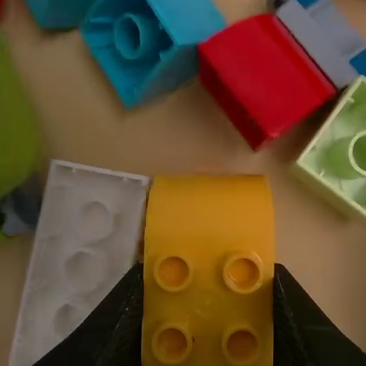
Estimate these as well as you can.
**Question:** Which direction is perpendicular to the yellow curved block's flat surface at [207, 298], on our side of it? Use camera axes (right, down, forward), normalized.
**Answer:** (-0.06, -0.05, -1.00)

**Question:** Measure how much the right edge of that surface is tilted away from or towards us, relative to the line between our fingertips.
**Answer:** 0°

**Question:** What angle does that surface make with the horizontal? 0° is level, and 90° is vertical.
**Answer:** 4°

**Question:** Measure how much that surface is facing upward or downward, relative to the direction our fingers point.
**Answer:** upward by 33°

